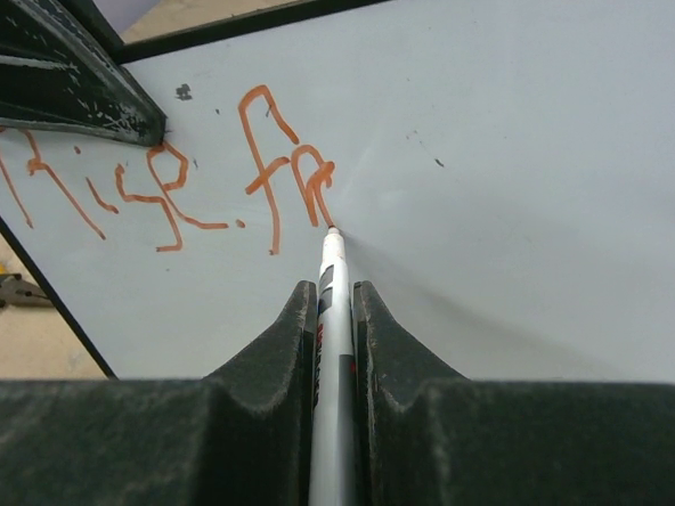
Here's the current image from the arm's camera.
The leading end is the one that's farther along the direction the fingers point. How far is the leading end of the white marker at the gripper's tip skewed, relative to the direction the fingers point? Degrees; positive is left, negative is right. 1
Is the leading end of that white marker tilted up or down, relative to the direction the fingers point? Down
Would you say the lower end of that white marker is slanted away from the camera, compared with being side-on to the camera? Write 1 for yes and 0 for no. 0
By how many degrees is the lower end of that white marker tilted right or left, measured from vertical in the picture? 0 degrees
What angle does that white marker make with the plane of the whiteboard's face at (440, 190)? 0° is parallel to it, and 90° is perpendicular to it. 73 degrees
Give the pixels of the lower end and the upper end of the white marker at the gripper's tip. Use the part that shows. (333, 505) and (334, 227)
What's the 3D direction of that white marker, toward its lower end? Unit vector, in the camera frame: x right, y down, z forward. x=0.01, y=0.40, z=-0.92
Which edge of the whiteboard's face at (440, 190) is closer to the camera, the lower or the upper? Upper
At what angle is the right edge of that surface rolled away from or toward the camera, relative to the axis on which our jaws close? Toward by 8 degrees
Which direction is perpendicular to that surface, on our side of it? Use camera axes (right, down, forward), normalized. x=-0.15, y=0.60, z=-0.78
